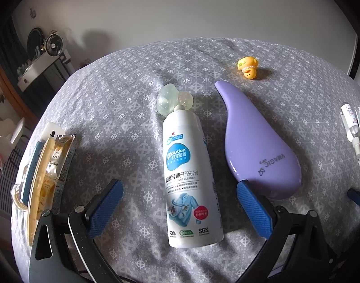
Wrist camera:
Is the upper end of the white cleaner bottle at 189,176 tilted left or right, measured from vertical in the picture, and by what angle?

Left by 8°.

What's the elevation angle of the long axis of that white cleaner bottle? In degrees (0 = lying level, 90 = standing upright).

1°.

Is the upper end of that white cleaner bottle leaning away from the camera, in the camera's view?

Yes.

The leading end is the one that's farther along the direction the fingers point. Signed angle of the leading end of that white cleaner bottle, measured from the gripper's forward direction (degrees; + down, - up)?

-41

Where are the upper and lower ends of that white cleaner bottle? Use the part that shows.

178,104 and 198,246

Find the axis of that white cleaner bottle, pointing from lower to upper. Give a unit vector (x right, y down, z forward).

(-0.11, -0.83, 0.54)

